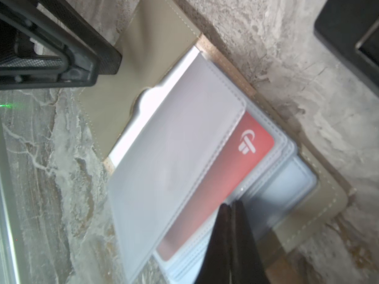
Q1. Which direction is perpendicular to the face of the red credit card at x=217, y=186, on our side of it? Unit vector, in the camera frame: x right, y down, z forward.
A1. x=-0.51, y=0.18, z=-0.84

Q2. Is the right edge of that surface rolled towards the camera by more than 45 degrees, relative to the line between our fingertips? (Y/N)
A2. N

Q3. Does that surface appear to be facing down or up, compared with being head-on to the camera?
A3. Down.

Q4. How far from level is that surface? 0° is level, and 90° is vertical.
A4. 7 degrees.

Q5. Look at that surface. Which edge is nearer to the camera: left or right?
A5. Right.

